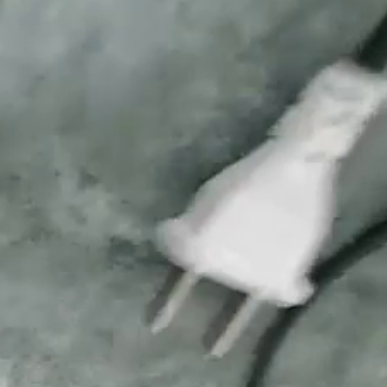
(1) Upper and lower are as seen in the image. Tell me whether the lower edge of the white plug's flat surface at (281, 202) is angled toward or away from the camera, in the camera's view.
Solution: away from the camera
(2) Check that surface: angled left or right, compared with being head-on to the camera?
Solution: right
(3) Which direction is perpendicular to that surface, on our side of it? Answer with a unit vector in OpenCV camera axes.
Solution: [0.19, 0.21, -0.96]
